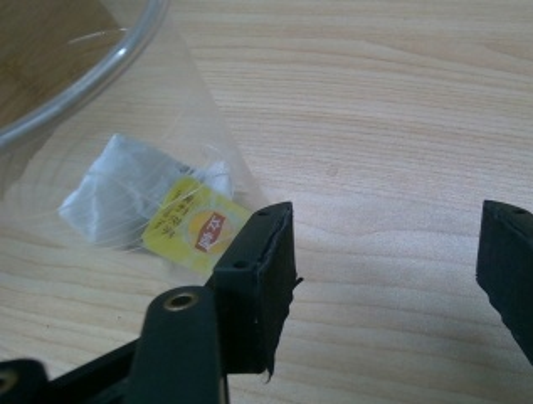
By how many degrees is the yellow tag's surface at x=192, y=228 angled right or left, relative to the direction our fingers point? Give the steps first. Normal (right, down, forward): x=0.42, y=-0.01, z=-0.91
Fingers: x=0.22, y=-0.31, z=0.93
Result: 40° right
